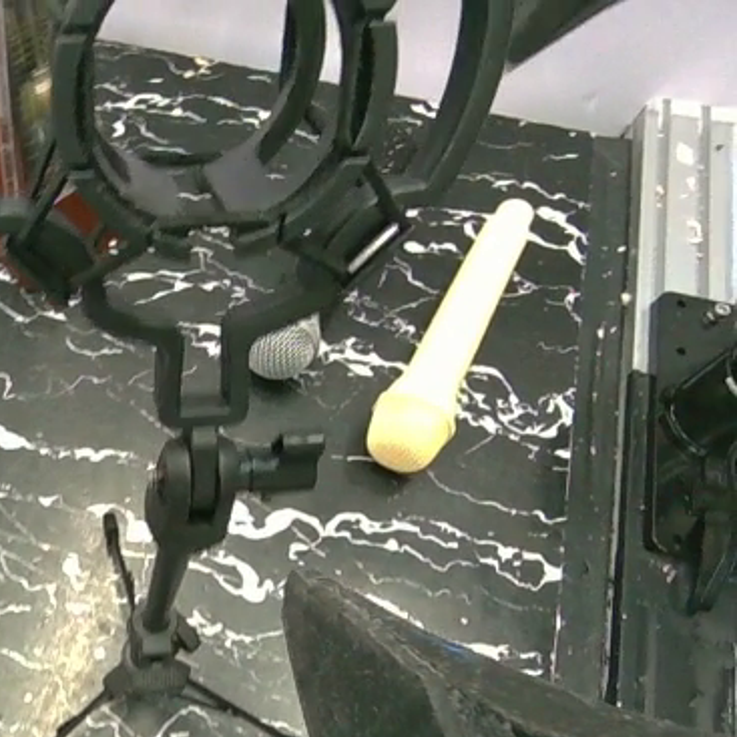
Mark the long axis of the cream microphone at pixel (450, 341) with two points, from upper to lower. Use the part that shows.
(522, 200) and (386, 468)
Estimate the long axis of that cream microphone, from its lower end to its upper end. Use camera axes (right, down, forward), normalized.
(0.35, -0.66, 0.66)
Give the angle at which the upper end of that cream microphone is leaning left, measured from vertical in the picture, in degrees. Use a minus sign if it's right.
-27
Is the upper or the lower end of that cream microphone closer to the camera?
Lower
